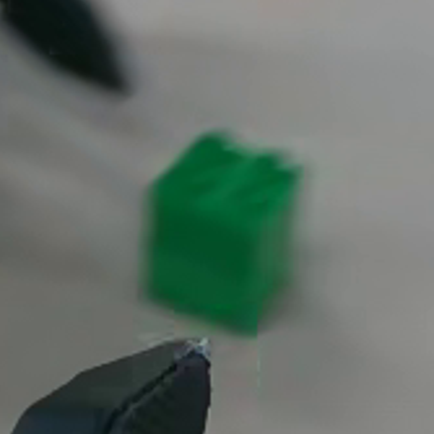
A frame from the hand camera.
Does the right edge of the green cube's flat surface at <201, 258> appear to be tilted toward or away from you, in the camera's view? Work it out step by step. Normal (right, down, forward): x=-0.40, y=0.53, z=-0.75
Result: Toward.
